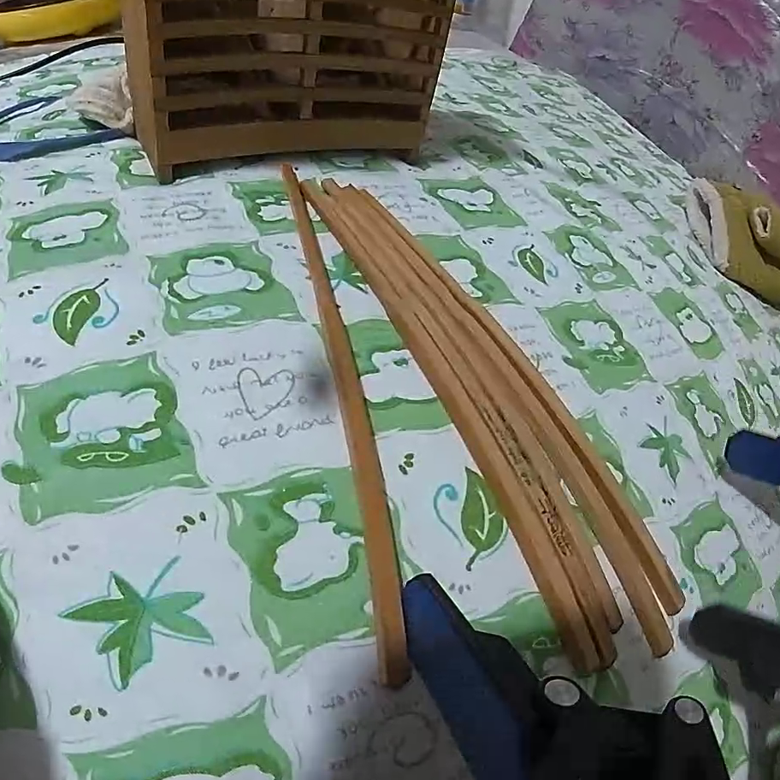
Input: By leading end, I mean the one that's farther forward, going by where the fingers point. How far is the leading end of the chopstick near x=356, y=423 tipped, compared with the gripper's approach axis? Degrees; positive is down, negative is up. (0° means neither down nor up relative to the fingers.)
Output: -41
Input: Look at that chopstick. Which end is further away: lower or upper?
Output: upper
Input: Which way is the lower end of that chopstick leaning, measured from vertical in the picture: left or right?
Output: right
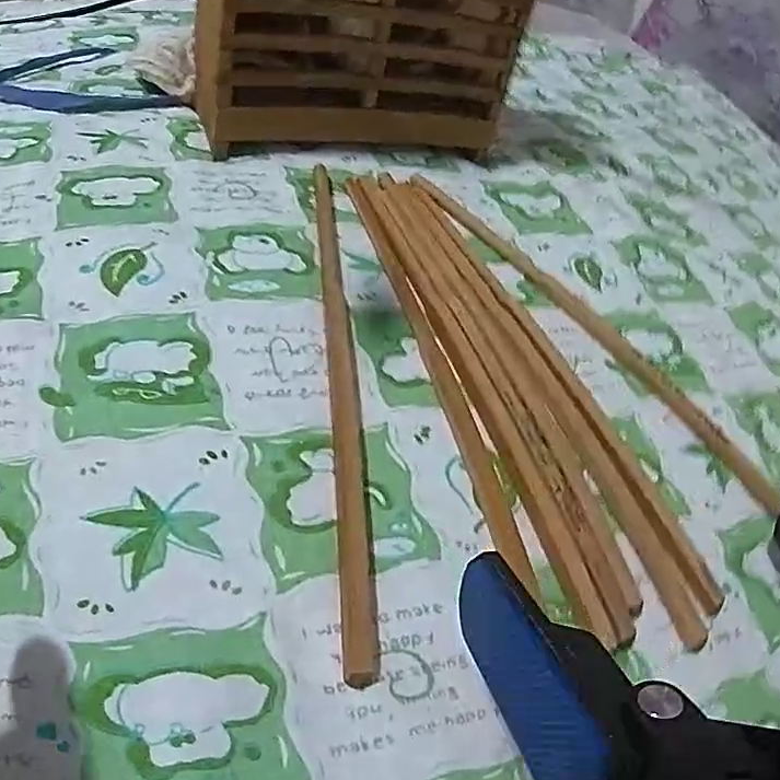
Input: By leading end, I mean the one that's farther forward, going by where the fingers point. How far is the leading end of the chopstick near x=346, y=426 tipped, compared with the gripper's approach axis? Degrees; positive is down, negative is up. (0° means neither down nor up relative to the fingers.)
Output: -31
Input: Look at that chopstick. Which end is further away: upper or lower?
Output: upper
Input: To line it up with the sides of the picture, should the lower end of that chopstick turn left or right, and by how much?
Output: turn it 5° left
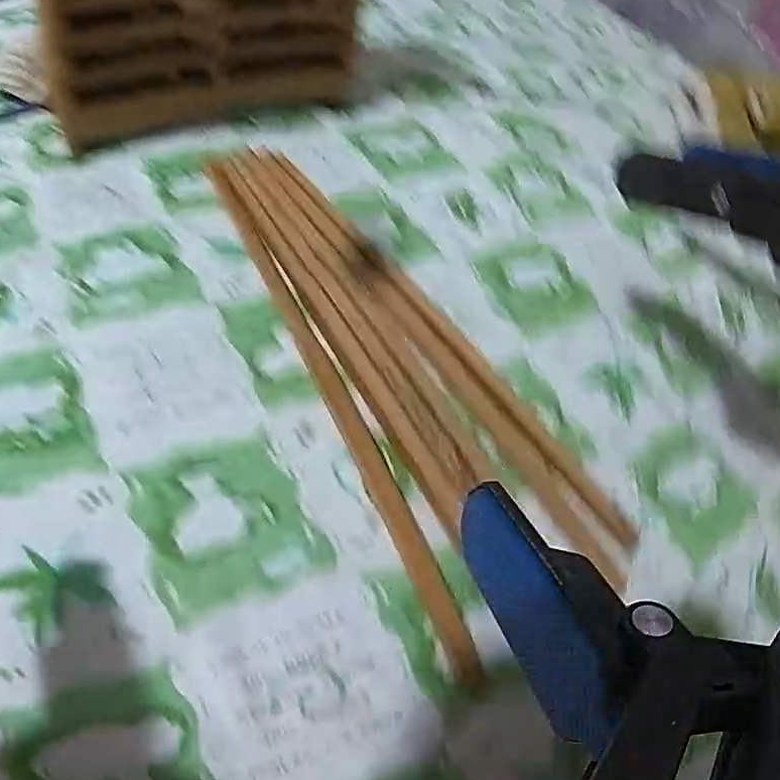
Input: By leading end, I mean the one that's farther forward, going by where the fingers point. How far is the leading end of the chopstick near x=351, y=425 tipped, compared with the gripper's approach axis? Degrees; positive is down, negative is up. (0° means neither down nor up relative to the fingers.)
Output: -32
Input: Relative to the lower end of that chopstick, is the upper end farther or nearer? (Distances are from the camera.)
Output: farther
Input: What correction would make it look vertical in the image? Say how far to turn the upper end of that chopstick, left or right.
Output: turn it 27° right
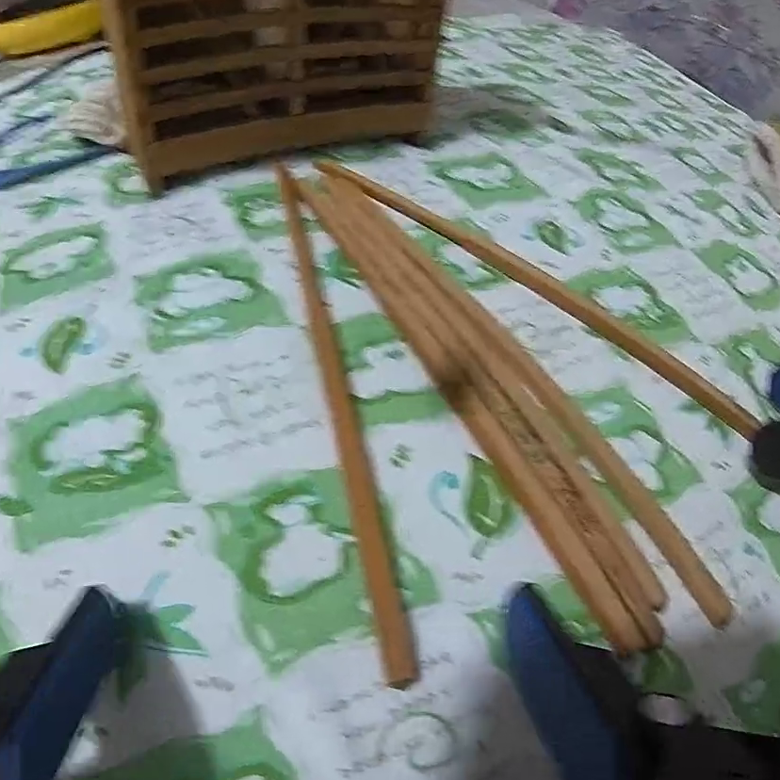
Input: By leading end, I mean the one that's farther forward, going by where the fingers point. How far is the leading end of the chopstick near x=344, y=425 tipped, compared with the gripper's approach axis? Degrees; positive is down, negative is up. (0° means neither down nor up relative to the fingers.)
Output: -39
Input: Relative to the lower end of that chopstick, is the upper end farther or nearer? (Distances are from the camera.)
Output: farther
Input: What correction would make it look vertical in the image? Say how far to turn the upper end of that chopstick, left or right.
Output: turn it 13° right
